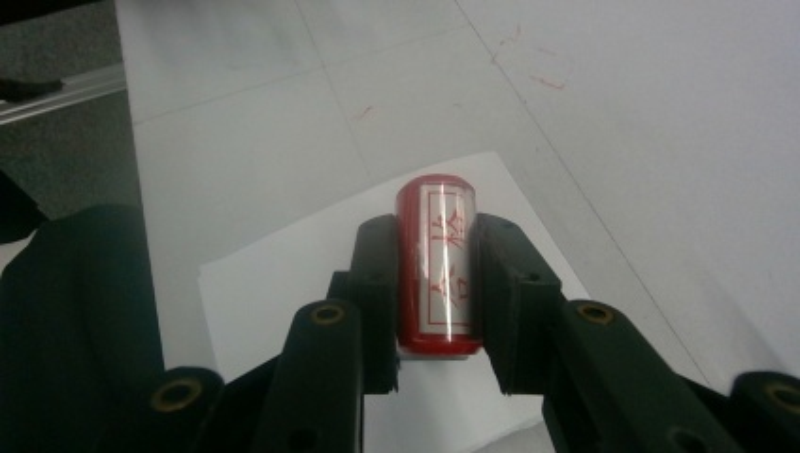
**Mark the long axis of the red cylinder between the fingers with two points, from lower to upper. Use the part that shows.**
(440,355) and (433,175)

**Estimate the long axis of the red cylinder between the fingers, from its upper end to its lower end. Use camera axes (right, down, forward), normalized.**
[0.00, 0.93, -0.36]

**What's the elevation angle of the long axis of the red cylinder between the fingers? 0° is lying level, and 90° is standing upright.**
4 degrees.

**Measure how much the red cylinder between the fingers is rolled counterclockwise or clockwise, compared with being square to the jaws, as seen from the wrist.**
0 degrees.

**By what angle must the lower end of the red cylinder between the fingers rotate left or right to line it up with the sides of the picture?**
Turn it 2 degrees left.

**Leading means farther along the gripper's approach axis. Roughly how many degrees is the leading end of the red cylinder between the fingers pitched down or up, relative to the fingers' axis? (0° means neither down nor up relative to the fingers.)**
51 degrees up.

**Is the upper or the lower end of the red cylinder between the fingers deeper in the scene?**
Upper.

